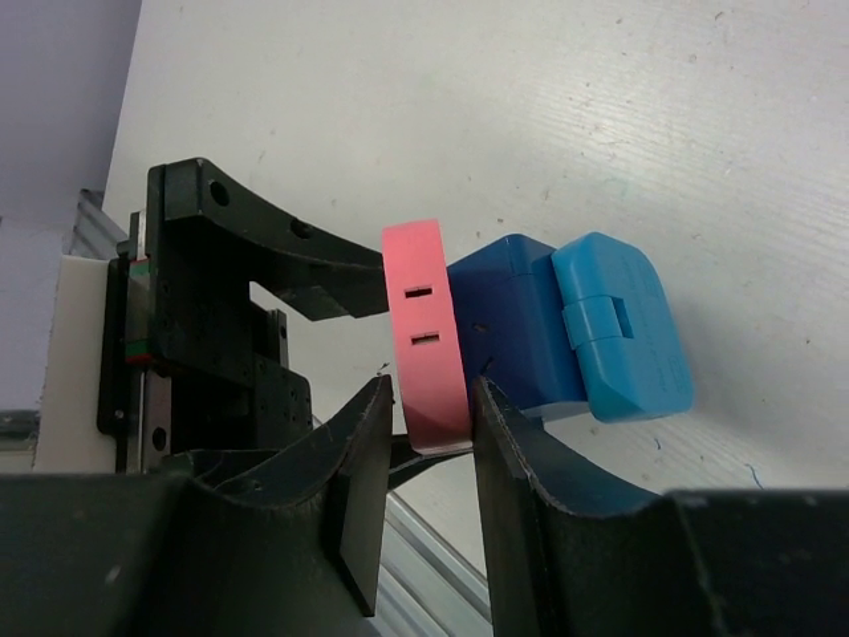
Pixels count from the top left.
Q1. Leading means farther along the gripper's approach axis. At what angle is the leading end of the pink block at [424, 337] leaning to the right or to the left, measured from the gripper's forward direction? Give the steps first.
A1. Ends: upper [406, 224]; lower [443, 452]
Axis, lower to upper (right, down, forward): x=-0.16, y=-0.95, z=0.25
Fingers: x=0.01, y=-0.76, z=0.65
Result: 10 degrees to the left

